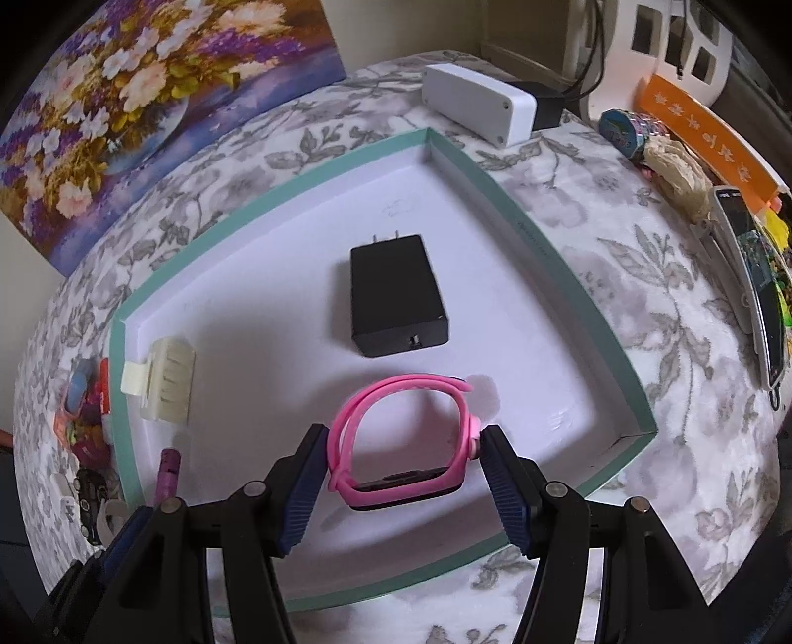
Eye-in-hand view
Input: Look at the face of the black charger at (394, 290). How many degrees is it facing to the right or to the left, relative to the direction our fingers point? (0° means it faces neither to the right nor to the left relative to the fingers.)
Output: to the left by 10 degrees
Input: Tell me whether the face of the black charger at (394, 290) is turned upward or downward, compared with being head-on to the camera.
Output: upward
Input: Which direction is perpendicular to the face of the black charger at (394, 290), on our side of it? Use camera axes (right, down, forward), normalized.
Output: x=-0.16, y=-0.45, z=-0.88
